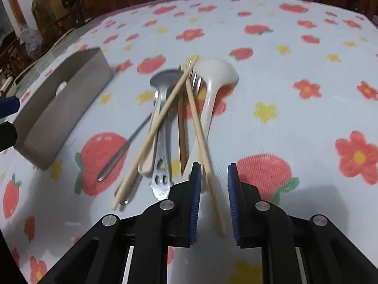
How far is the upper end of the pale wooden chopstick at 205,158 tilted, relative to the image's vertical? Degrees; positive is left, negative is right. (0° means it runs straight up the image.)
14
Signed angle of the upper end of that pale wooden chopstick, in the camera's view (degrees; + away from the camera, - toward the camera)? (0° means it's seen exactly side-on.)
29
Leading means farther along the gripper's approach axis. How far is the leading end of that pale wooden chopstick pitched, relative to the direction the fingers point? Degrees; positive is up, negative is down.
40
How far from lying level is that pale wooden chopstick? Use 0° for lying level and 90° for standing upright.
6°
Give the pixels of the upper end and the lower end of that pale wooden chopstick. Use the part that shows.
187,79 and 225,235
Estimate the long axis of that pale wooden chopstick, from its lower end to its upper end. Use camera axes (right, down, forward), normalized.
(-0.16, -0.85, 0.50)
